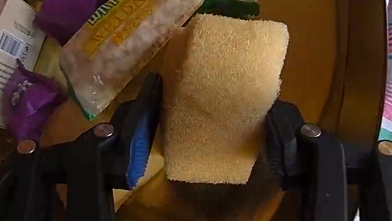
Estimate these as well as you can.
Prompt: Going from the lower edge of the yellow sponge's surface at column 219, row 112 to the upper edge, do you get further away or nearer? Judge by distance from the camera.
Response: Nearer.

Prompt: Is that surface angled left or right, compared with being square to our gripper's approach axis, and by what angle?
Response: 3° left.

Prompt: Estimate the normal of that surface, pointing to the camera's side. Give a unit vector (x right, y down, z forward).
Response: x=-0.08, y=0.40, z=-0.91

